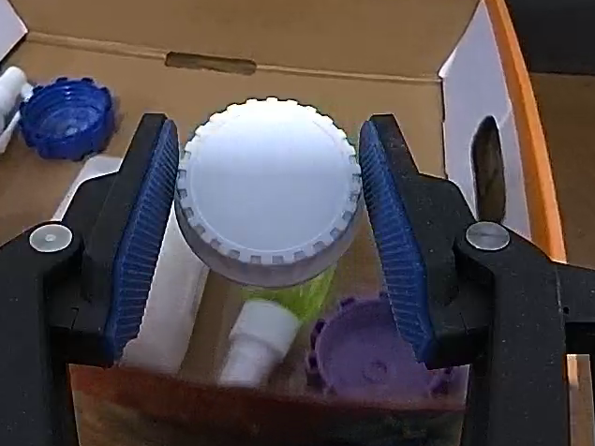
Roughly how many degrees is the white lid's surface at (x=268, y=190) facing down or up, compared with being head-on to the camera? 19° up
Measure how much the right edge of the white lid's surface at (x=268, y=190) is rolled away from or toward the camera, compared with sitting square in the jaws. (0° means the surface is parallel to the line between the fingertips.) 0°
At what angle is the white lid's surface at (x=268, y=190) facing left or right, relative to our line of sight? 0°
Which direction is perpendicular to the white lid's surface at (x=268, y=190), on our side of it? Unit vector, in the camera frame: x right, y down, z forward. x=0.05, y=-0.27, z=-0.96
